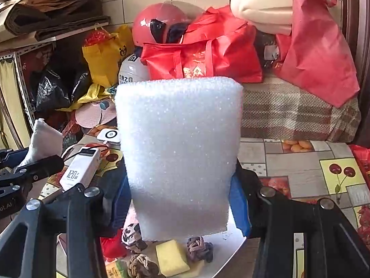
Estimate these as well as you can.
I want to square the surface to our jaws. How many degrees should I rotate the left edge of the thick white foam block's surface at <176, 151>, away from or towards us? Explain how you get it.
Normal (right, down, forward): [0.13, 0.45, -0.89]
Line between the fingertips: [1.00, 0.00, 0.03]
Result: Turn it away from us by 6°.
